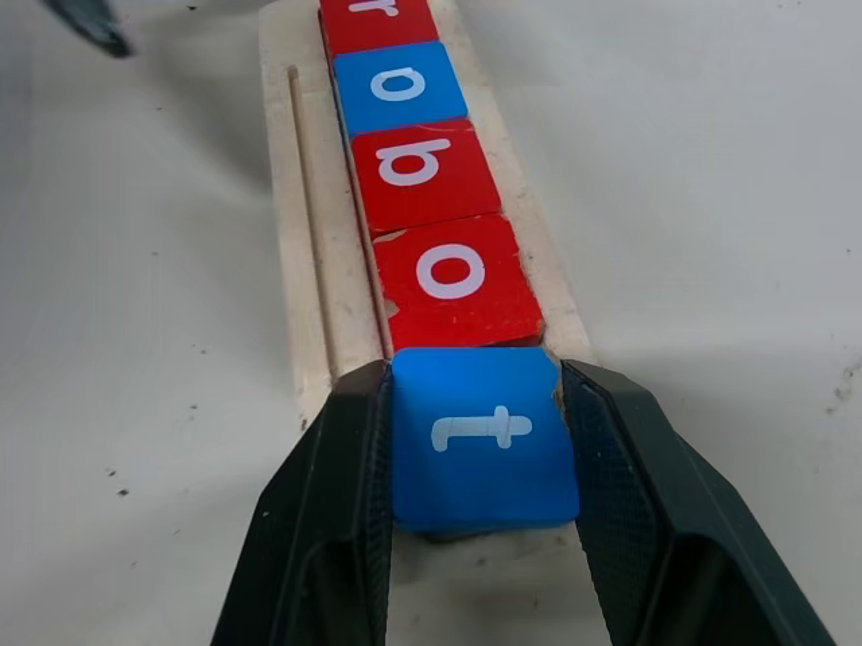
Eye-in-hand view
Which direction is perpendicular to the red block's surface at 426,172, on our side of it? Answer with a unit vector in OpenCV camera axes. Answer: x=0.01, y=-0.44, z=-0.90
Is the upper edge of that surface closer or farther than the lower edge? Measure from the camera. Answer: Farther
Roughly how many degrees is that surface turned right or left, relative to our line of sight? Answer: 0 degrees
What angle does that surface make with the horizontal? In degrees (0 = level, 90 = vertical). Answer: 0 degrees
